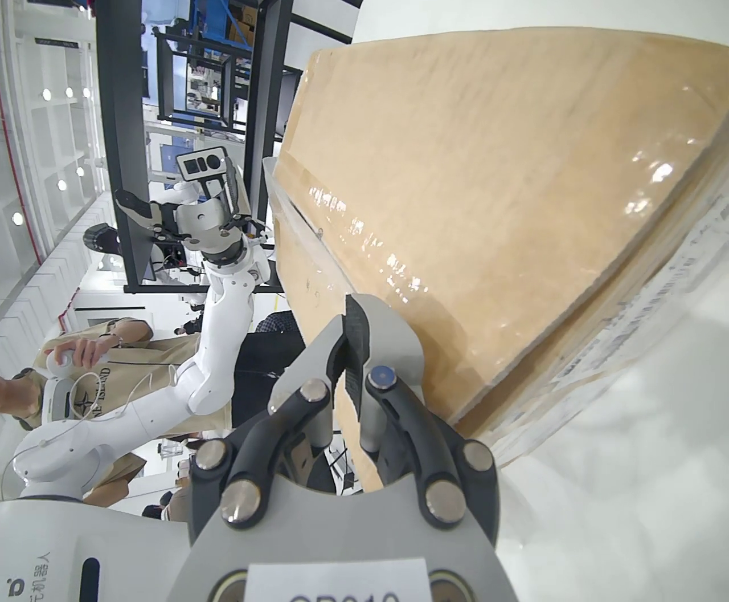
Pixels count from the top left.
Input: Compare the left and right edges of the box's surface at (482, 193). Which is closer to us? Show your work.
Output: Normal (right, down, forward): x=-0.81, y=-0.07, z=-0.58
Result: The right edge.
